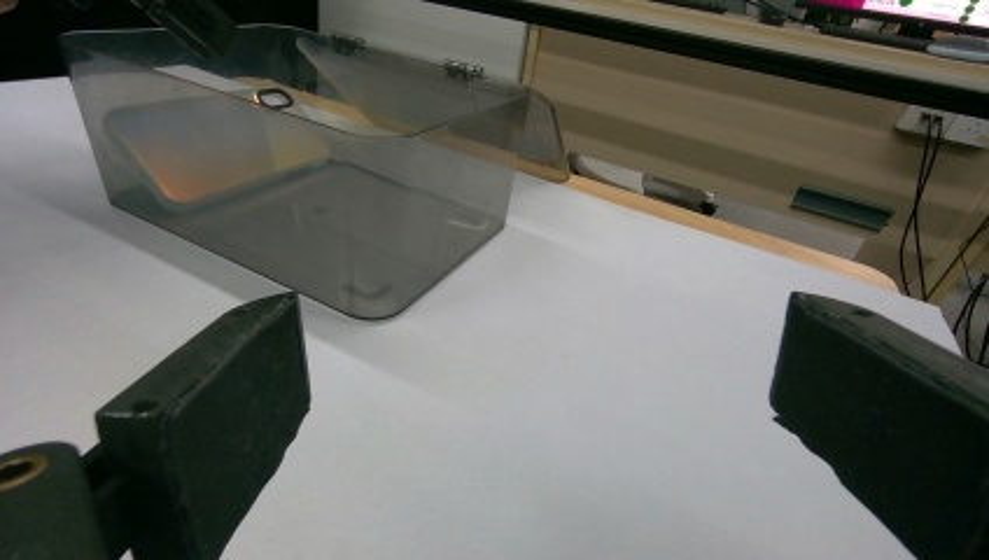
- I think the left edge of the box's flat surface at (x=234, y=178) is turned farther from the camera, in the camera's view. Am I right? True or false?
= True
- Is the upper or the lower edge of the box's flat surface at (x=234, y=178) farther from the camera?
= The lower edge
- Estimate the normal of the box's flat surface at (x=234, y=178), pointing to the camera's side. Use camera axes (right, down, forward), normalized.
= (-0.44, 0.45, -0.78)
